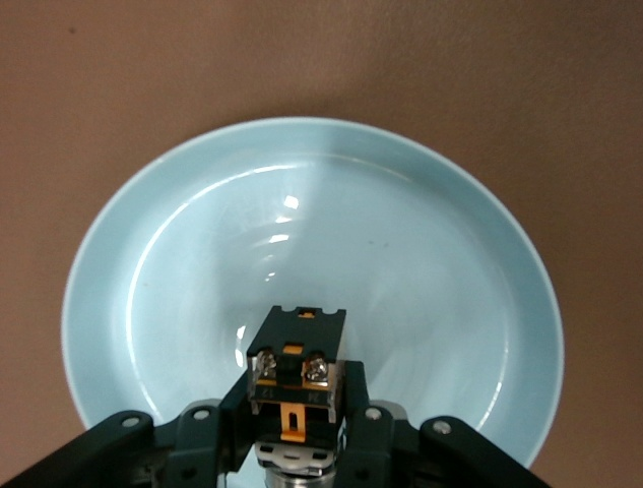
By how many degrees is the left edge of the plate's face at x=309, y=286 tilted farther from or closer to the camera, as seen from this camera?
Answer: farther by 6 deg
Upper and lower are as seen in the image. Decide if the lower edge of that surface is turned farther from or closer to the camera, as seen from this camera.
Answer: farther
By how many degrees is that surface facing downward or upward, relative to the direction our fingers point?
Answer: down by 11 deg
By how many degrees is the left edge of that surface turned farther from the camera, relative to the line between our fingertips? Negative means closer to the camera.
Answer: 3
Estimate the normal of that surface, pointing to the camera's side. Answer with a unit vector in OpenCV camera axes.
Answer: x=-0.07, y=0.27, z=-0.96
